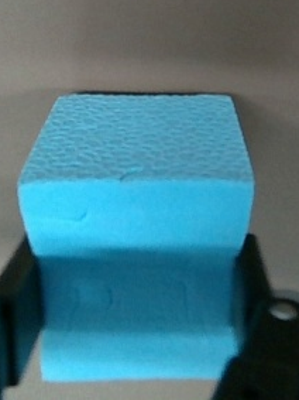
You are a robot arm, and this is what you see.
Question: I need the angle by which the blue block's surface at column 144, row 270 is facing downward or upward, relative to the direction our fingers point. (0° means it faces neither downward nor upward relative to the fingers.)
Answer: Down by 10 degrees

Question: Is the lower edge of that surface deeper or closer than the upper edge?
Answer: Deeper

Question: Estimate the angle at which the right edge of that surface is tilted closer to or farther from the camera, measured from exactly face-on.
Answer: Closer by 2 degrees

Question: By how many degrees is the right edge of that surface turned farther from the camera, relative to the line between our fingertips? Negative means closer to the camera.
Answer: 1

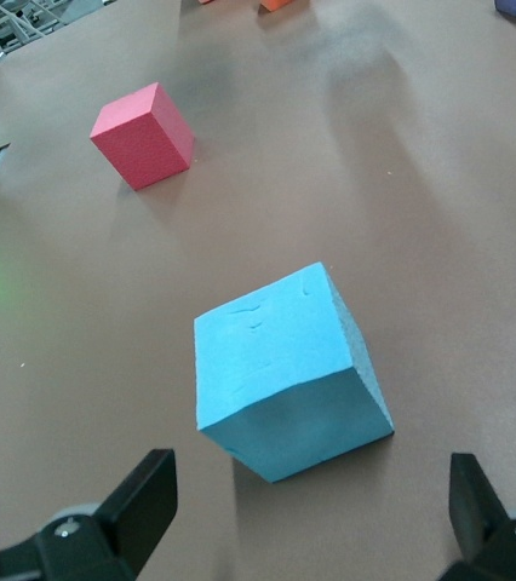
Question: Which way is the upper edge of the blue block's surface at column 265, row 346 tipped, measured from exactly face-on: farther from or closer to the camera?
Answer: Farther

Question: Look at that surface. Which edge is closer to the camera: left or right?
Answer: Right

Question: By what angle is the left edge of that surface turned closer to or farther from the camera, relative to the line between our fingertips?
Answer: Farther by 19 degrees

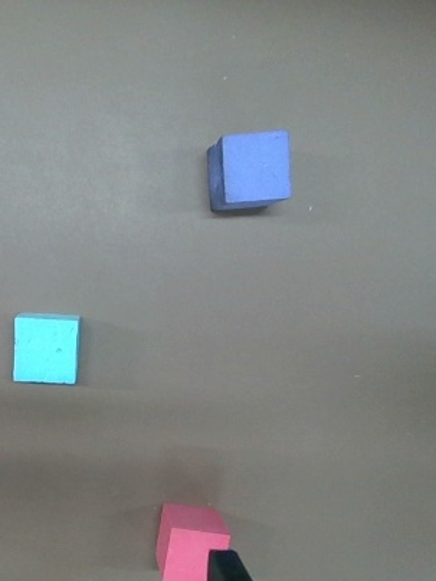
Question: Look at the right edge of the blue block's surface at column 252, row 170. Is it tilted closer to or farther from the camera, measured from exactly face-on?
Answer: Farther

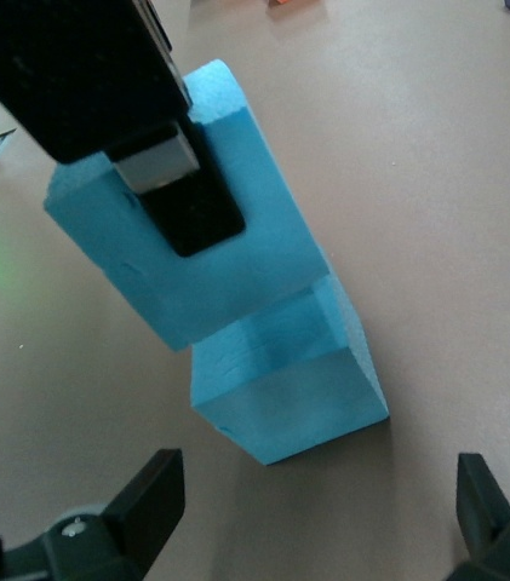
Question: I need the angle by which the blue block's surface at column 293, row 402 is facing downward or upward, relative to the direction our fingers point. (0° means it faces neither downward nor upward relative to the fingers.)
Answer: Down by 35 degrees

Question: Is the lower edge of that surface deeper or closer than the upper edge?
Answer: Deeper

